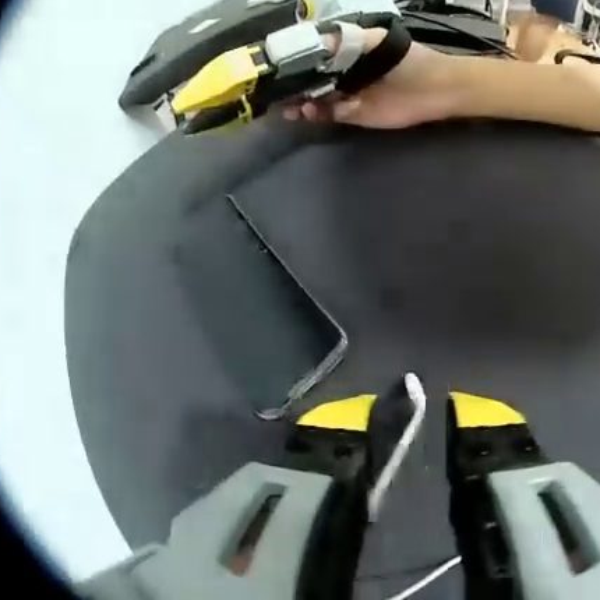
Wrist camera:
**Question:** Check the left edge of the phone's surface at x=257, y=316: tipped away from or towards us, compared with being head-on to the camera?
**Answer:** away

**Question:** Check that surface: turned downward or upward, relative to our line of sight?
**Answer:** up

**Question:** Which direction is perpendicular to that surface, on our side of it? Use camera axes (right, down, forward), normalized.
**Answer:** [-0.33, -0.31, -0.89]

